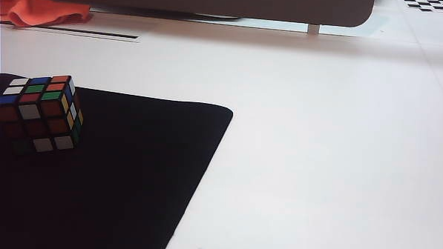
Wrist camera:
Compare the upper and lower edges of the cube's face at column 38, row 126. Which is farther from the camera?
Lower
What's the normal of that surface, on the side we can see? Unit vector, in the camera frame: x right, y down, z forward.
[0.18, 0.53, -0.83]
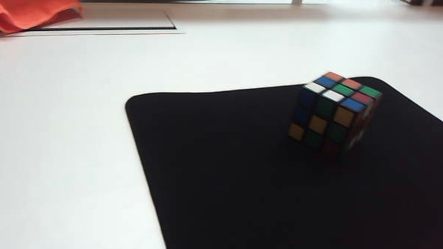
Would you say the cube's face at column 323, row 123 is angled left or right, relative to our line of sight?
Left
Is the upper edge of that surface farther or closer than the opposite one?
Closer
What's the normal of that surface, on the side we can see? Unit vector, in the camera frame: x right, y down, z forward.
[-0.63, 0.37, -0.68]
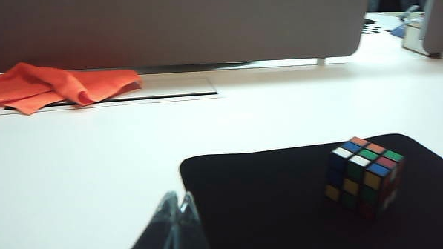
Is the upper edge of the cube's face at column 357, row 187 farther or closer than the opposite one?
Closer
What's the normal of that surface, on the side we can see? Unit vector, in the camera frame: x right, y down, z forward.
[-0.69, 0.31, -0.65]
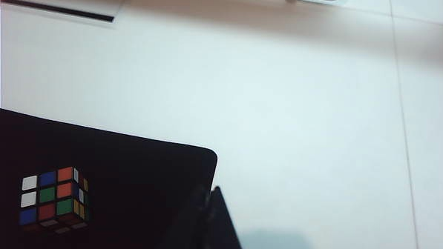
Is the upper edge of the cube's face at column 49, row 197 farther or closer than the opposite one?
Farther
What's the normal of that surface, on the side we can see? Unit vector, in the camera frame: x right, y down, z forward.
[-0.01, -0.45, -0.89]
